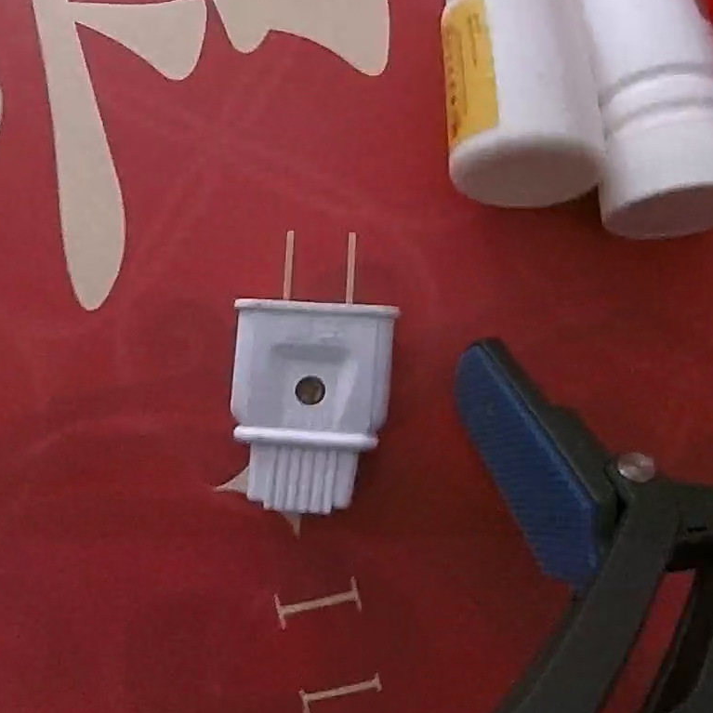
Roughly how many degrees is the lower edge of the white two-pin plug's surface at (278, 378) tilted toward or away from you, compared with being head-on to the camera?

3 deg away.

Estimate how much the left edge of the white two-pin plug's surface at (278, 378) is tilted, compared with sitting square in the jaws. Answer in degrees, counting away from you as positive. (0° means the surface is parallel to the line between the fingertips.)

13

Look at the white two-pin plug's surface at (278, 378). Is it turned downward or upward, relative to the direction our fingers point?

Up.

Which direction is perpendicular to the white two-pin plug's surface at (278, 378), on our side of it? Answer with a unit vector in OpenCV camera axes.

(0.04, 0.01, -1.00)

